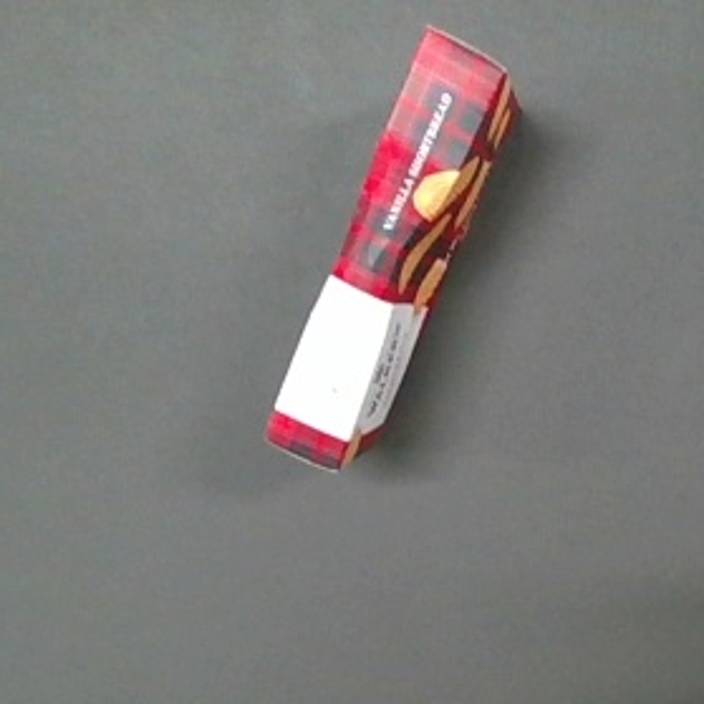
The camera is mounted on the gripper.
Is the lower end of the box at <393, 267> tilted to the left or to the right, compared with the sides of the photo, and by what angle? 21° to the left
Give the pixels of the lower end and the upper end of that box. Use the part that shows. <316, 463> and <477, 51>
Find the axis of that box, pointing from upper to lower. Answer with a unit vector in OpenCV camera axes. [-0.38, 0.92, 0.12]
